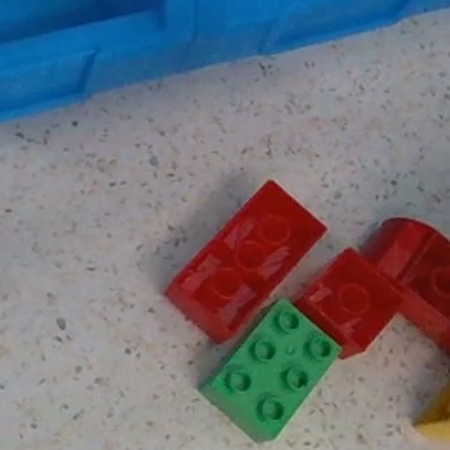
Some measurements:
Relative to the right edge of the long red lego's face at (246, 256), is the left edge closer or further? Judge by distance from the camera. Closer.
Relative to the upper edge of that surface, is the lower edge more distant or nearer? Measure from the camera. Nearer.
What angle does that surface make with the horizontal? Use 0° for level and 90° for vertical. 7°.
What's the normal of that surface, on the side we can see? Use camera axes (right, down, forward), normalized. (0.32, -0.23, -0.92)
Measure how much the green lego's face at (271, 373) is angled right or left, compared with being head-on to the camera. 20° right.
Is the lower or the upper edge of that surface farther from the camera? Upper.
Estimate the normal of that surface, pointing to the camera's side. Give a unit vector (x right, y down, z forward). (0.28, -0.33, -0.90)
